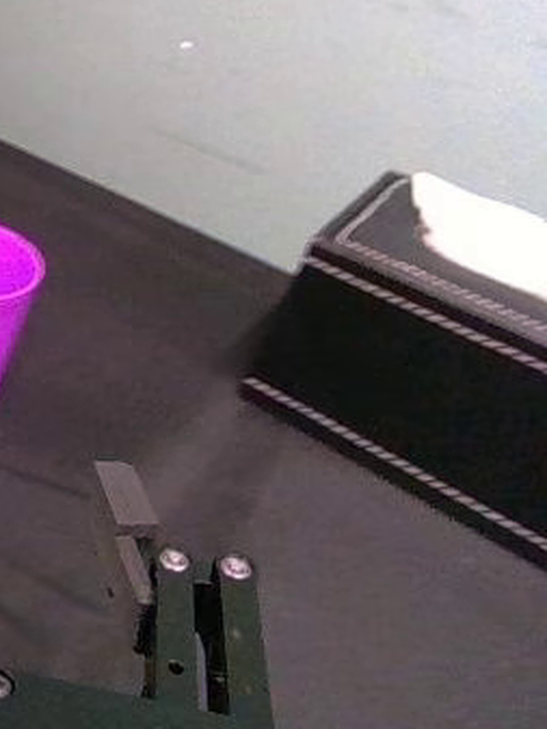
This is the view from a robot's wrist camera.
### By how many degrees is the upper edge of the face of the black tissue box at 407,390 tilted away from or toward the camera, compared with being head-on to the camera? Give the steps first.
Normal (right, down, forward): x=-0.35, y=0.42, z=-0.84
Result: Toward by 27 degrees

